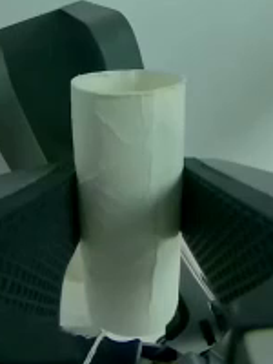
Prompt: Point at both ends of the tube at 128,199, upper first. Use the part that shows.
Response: 124,70 and 133,344

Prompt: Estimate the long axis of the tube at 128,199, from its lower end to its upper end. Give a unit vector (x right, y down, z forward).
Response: (-0.02, -0.83, -0.55)

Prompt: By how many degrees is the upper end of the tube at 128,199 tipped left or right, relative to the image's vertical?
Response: 2 deg left

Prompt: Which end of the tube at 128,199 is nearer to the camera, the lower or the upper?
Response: The upper end

